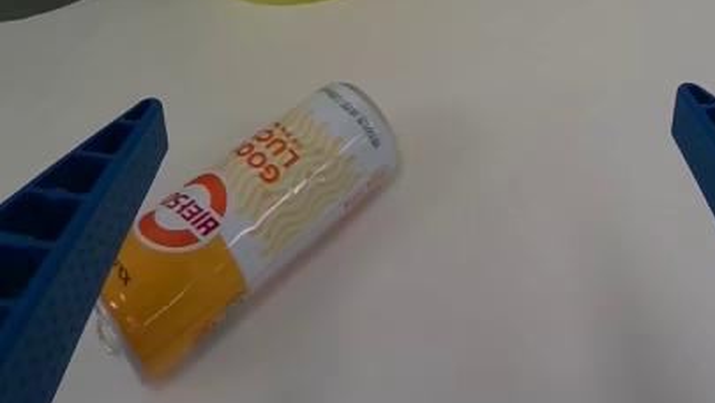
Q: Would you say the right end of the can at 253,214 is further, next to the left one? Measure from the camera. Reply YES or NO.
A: YES
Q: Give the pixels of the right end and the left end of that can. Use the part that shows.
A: 377,107 and 104,342
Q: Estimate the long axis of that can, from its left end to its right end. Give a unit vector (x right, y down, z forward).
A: [0.70, -0.62, 0.34]
